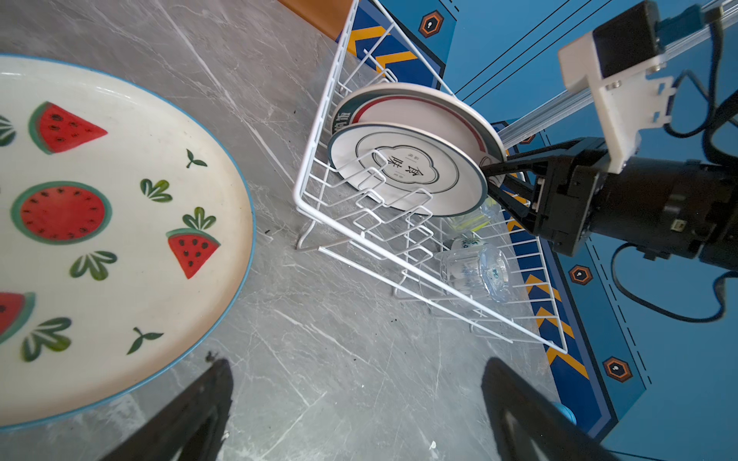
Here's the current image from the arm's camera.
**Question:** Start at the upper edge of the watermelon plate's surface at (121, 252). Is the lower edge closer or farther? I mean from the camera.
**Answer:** Closer

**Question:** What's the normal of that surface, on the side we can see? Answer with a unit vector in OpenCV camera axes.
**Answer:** [0.62, -0.33, -0.71]

